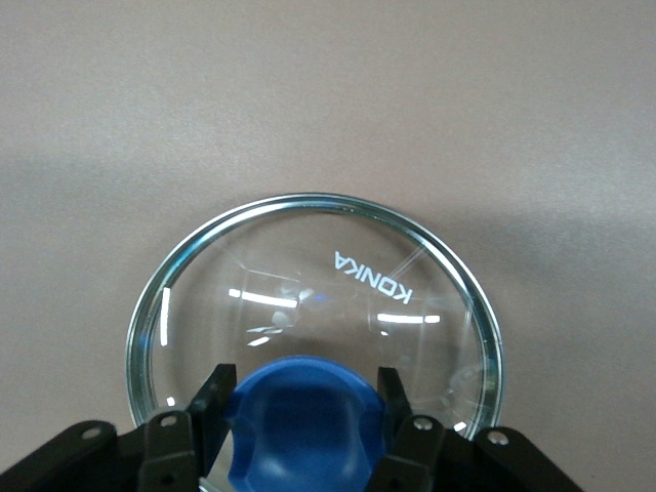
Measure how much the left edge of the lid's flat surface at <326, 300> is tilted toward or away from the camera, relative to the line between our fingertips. Away from the camera by 2 degrees.
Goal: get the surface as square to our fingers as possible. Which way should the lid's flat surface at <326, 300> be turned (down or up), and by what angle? Turn it up by 2 degrees.
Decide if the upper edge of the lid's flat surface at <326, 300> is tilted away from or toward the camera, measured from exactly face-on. Toward the camera.
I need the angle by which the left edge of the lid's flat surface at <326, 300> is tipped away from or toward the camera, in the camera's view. Away from the camera by 3 degrees.
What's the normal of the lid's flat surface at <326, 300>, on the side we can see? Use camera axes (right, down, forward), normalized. (-0.05, 0.12, -0.99)
